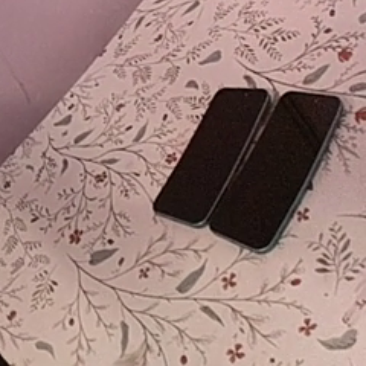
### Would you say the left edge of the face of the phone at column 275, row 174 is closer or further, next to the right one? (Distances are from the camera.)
further

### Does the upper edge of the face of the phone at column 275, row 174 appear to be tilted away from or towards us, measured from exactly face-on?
away

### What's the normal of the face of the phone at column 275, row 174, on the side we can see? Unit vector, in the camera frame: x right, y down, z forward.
x=-0.47, y=-0.52, z=-0.71

